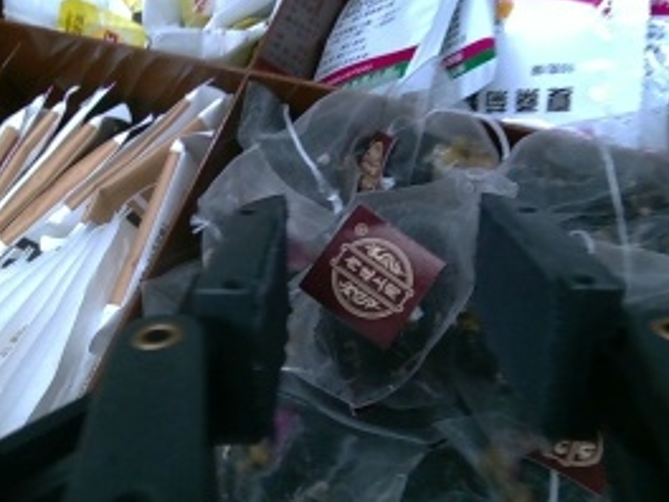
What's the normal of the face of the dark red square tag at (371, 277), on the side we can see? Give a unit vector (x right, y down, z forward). x=-0.13, y=-0.10, z=-0.99
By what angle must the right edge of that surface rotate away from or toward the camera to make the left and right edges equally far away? Turn it away from the camera by 4 degrees.
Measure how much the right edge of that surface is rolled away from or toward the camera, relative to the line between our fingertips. Toward by 8 degrees.
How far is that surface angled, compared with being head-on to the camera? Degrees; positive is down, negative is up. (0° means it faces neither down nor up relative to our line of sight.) -3
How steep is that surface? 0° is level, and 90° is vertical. 18 degrees.
